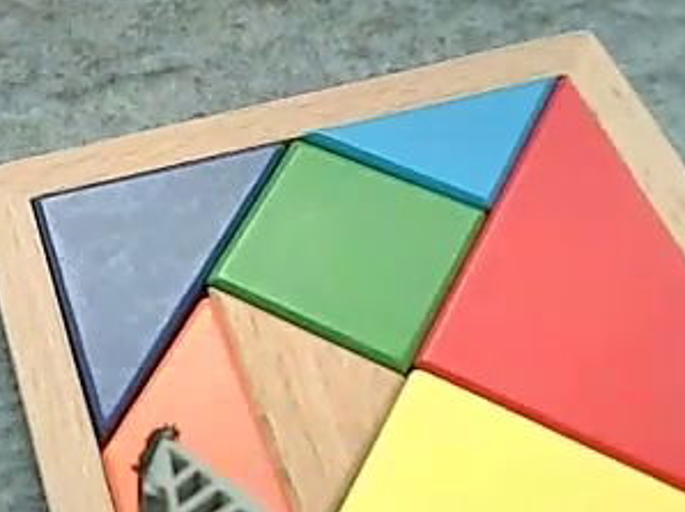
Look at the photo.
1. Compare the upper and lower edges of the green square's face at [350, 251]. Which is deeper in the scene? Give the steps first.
Normal (right, down, forward): (0.16, -0.55, -0.82)
Result: upper
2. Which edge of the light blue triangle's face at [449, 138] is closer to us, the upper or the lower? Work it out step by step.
Normal (right, down, forward): (0.17, -0.55, -0.82)
Result: lower
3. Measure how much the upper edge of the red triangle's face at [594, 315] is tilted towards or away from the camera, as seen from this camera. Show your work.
Normal (right, down, forward): (0.17, -0.56, -0.81)
Result: away by 33 degrees
